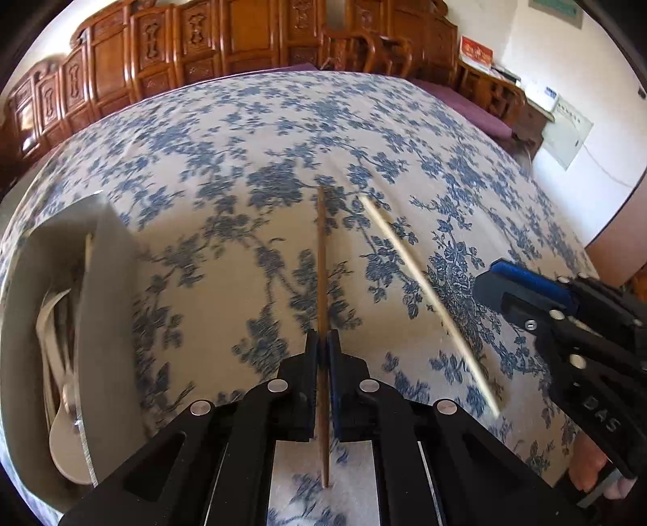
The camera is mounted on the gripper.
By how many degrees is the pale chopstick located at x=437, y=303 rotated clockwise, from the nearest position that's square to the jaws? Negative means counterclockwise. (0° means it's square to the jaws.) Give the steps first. Ends: upper x=360, y=195; lower x=498, y=417
Axis, lower to upper (right, down, forward): (-0.42, -0.77, 0.48)
Fingers: (-0.01, -0.22, 0.98)
Result: -33
